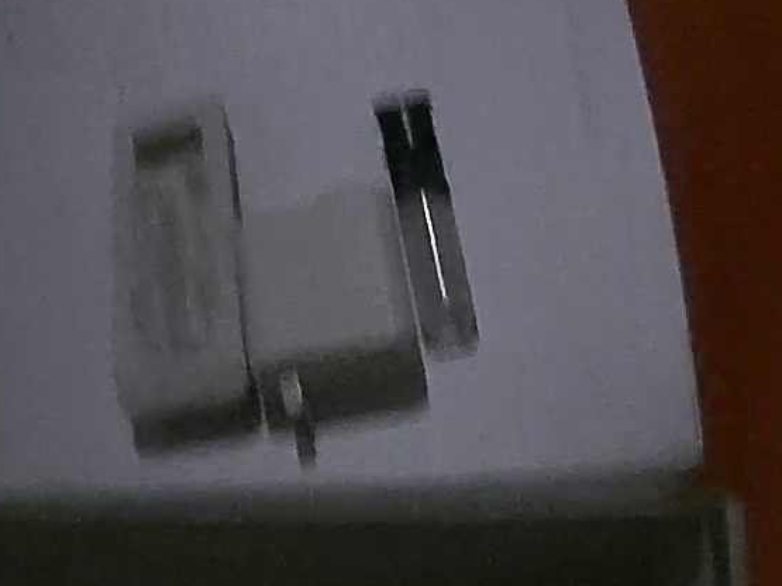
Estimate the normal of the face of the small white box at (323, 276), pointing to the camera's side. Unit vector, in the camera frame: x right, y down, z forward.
(-0.21, -0.50, -0.84)
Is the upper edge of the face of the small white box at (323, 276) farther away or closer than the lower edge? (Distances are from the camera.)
Farther away
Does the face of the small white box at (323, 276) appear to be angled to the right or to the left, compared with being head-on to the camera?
Left
